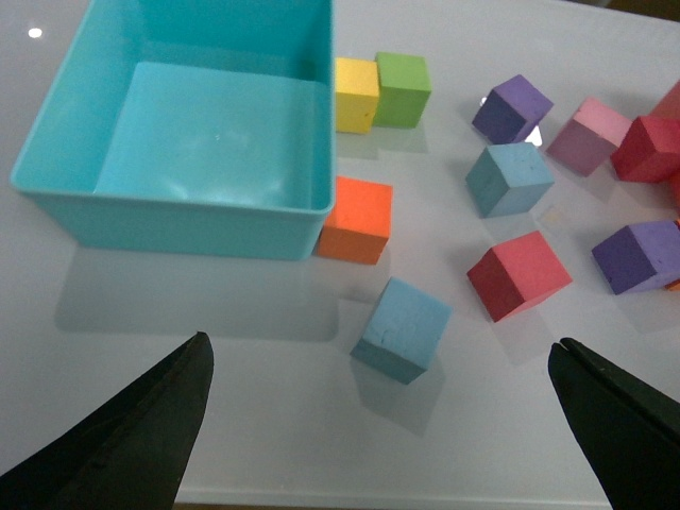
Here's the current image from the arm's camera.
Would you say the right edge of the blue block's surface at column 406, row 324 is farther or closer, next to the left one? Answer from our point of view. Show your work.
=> Normal (right, down, forward): (0.14, -0.45, -0.88)
Result: farther
